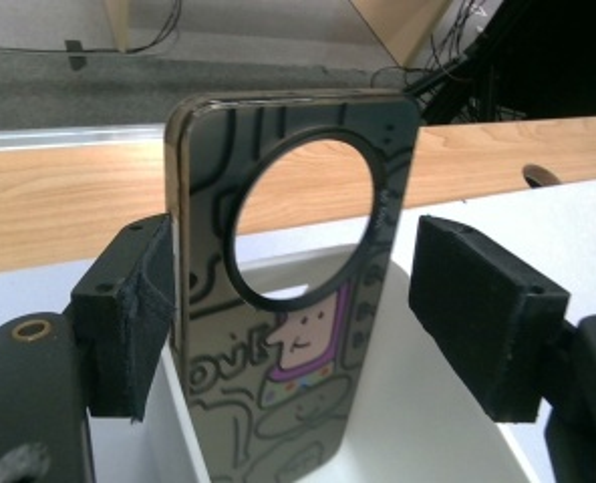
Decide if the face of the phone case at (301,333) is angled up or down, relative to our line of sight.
down

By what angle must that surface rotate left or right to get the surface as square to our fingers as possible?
turn it left by 31 degrees

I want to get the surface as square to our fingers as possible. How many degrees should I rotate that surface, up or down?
turn it up by 13 degrees

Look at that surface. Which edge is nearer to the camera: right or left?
the left edge

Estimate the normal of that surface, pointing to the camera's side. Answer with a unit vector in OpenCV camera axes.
(0.58, 0.43, -0.69)

